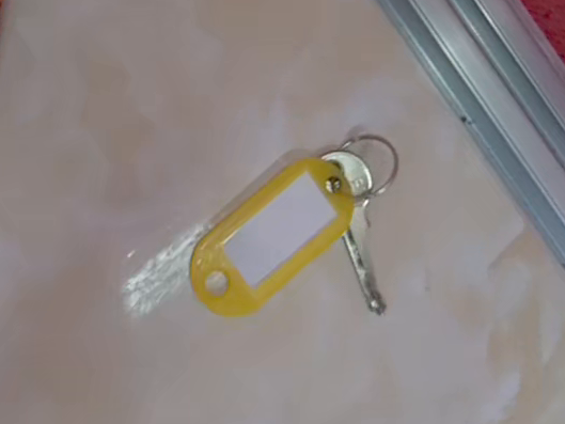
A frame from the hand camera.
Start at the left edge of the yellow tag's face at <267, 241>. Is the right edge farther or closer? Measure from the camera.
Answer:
farther
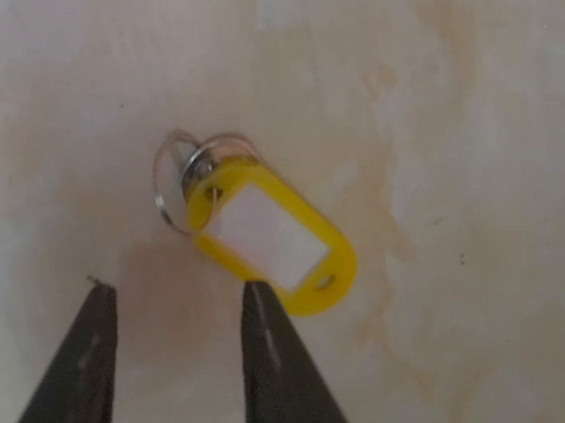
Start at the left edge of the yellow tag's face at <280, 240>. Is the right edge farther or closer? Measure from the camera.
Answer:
farther
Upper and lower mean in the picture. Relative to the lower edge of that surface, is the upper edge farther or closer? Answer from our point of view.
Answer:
closer
